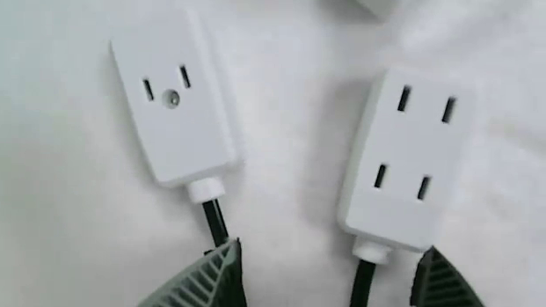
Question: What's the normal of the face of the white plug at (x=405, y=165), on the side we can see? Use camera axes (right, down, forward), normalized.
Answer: [-0.13, -0.04, -0.99]

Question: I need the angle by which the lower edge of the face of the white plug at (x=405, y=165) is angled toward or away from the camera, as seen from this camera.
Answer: 0 deg

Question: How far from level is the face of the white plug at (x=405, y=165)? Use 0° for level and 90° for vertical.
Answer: 3 deg

